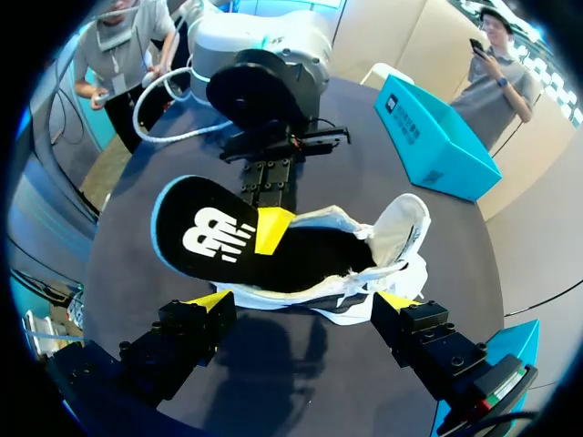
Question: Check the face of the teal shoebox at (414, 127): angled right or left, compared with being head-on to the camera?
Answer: Left

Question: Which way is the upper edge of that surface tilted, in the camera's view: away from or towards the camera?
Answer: Away

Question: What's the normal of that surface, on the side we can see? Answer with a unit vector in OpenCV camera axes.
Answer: x=-0.99, y=-0.08, z=-0.12

